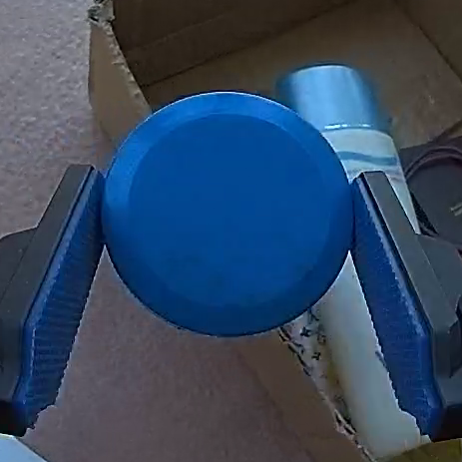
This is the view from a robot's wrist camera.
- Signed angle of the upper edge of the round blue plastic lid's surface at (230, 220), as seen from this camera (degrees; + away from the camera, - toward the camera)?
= 4
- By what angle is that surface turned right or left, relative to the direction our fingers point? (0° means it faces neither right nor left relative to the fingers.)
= Right by 4 degrees.
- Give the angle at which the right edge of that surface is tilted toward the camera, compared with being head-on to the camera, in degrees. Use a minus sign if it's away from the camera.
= -4
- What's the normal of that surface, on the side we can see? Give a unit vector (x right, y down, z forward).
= x=0.08, y=-0.06, z=-1.00
